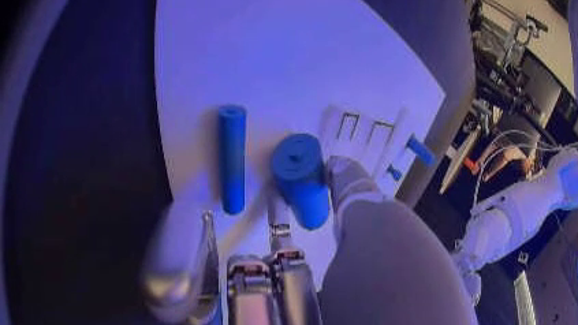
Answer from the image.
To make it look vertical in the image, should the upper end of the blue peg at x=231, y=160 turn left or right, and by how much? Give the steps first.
Ends: upper x=233, y=105; lower x=232, y=215
Result: Turn it 1 degree left.
